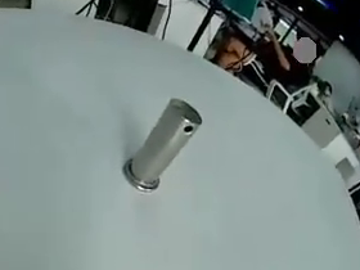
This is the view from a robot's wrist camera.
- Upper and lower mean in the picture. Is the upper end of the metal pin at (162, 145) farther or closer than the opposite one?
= Closer
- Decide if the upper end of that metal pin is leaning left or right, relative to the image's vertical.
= Right
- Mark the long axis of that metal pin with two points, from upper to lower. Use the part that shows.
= (190, 105) and (134, 186)
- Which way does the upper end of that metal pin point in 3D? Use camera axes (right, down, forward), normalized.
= [0.53, -0.69, -0.50]
